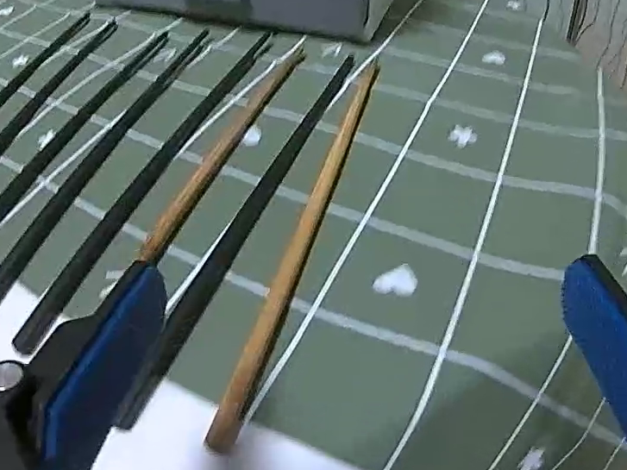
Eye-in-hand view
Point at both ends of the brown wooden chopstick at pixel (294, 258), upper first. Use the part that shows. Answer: (376, 62) and (215, 451)
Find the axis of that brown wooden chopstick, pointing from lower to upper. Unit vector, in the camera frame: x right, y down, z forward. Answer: [0.29, -0.72, 0.63]
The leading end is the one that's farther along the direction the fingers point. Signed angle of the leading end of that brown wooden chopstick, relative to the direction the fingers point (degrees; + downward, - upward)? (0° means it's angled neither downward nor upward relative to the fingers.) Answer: -22
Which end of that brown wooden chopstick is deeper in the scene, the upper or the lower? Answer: Upper
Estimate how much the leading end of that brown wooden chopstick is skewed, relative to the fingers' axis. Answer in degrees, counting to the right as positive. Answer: 14
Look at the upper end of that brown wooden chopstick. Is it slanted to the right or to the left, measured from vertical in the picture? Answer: Right
